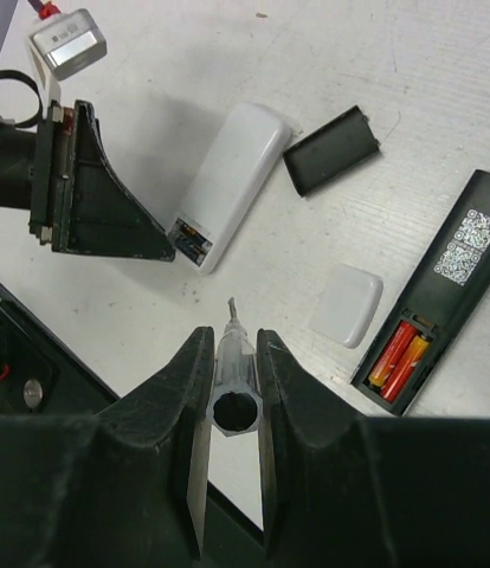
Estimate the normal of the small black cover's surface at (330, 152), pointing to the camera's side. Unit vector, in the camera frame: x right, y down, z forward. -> (-0.52, -0.14, -0.84)
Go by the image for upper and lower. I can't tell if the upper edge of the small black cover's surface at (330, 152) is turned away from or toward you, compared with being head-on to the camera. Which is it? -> Away
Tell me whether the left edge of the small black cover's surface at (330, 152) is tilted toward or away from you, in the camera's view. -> Away
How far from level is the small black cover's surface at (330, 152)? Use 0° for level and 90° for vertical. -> 3 degrees
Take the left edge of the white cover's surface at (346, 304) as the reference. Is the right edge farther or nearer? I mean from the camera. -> Nearer
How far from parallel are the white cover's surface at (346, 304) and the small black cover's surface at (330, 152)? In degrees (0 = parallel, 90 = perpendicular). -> 6 degrees
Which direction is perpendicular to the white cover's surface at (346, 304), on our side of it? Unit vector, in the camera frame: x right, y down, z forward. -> (-0.60, -0.15, -0.78)
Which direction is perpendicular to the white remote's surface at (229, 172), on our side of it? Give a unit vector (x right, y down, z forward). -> (-0.54, -0.09, -0.84)
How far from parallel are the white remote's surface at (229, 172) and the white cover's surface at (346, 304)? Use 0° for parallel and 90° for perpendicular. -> 6 degrees
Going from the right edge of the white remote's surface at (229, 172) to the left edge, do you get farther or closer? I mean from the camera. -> Farther
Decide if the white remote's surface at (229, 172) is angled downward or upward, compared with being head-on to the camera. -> Up
